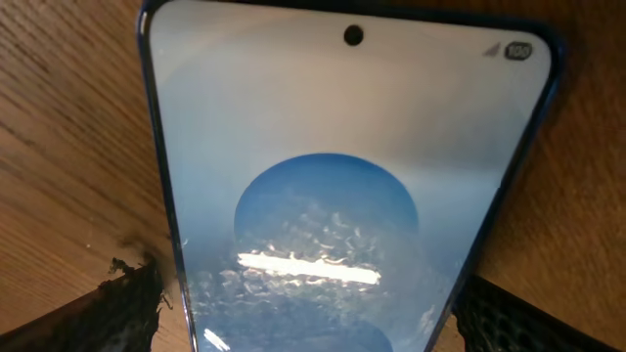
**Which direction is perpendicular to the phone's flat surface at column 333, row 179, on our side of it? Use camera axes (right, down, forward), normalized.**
(-0.02, 0.45, -0.89)

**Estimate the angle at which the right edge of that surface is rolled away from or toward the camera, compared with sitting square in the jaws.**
toward by 1 degree

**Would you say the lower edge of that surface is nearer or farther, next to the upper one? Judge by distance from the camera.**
farther

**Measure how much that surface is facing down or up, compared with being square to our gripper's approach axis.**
down by 1 degree

